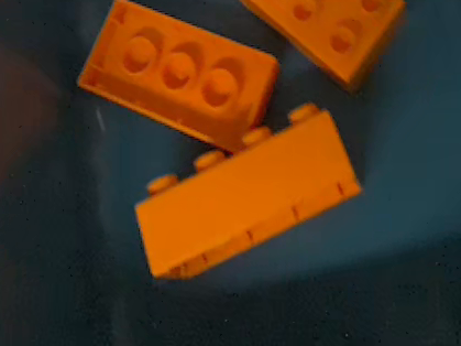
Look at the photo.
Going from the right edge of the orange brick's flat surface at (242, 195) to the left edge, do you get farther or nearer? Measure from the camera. farther
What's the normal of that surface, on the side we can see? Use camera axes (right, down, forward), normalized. [-0.24, -0.12, -0.96]
